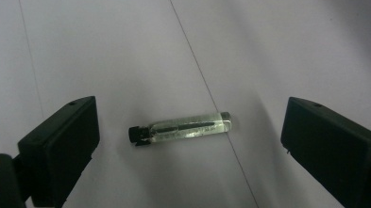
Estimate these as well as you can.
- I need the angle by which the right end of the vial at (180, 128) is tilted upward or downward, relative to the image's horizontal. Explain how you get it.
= Ends: right (231, 120); left (129, 136)
Result: Upward by 9 deg
